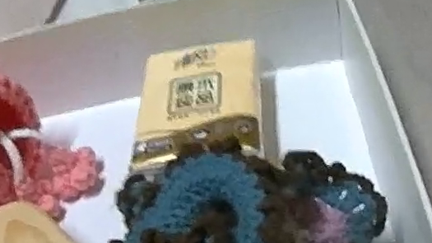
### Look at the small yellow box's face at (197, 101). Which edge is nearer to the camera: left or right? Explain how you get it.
Normal (right, down, forward): [-0.22, -0.72, -0.66]
Result: Right

